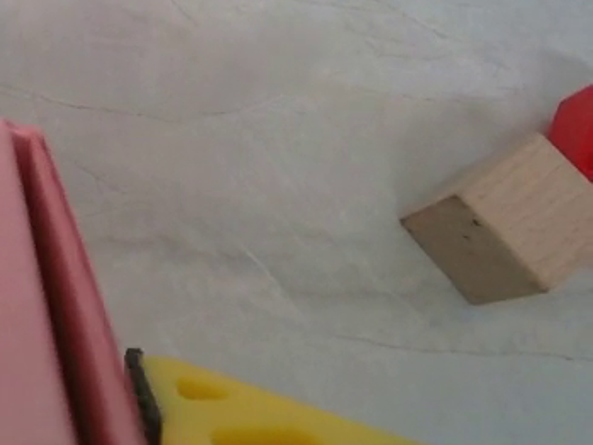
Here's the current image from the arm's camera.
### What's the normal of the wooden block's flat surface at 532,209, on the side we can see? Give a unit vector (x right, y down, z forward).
[0.30, -0.22, -0.93]

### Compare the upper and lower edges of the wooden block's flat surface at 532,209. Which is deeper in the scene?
upper

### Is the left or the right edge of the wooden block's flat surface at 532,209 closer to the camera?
left

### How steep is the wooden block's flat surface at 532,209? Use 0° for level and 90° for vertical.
2 degrees

